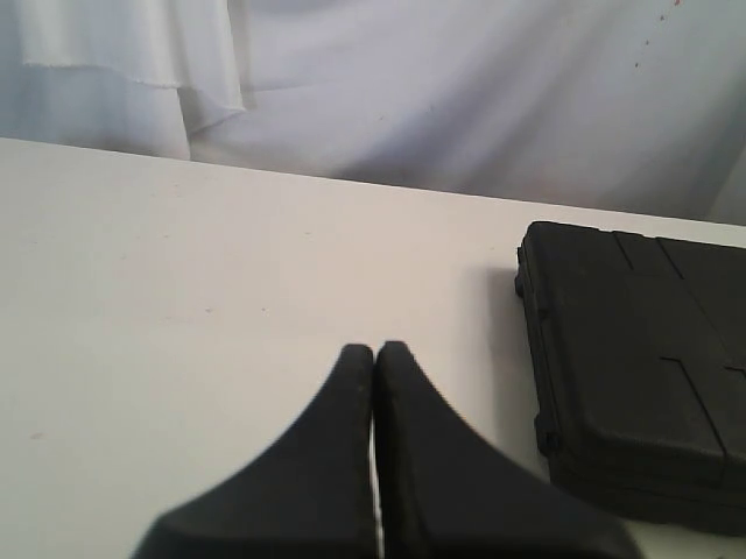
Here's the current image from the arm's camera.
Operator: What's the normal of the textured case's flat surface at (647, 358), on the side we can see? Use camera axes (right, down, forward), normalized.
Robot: [0.07, -0.84, -0.54]
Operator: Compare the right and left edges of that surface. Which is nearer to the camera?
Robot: Left.
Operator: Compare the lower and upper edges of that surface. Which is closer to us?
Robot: Lower.
